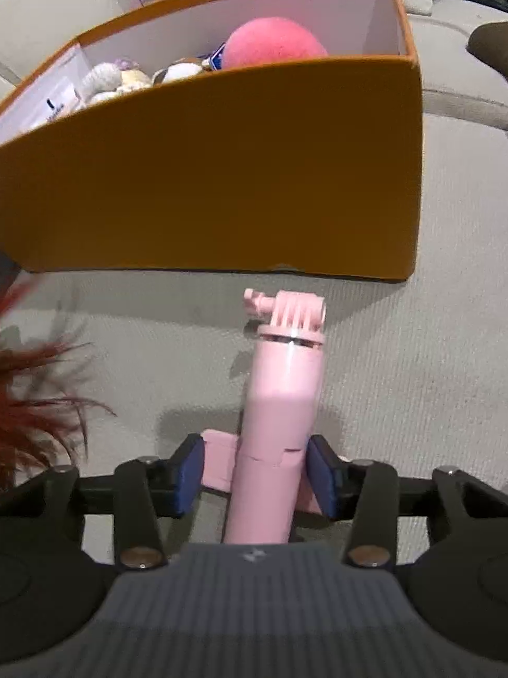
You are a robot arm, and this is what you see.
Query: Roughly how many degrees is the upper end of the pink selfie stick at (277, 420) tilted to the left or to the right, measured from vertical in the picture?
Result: to the right by 10°
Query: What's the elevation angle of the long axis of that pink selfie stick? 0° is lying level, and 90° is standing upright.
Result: 16°
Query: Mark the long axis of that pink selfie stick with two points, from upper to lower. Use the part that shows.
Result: (299, 291) and (252, 548)
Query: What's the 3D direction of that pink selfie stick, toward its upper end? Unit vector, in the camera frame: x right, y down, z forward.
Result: x=0.18, y=-0.98, z=0.09
